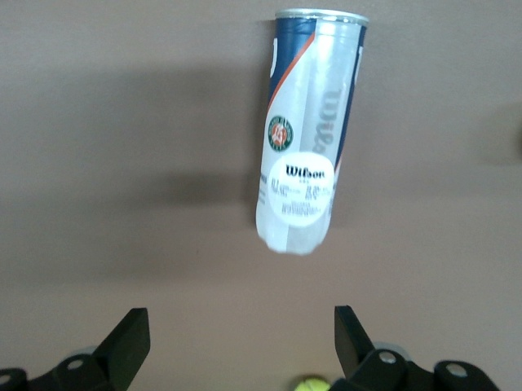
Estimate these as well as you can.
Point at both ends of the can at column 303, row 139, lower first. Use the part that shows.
column 290, row 253 and column 318, row 9
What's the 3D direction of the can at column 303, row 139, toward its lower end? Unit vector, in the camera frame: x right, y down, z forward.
x=-0.07, y=0.93, z=0.37
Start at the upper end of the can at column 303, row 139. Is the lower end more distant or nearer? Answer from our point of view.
More distant.
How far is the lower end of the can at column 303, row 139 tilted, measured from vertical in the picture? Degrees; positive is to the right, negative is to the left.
-7
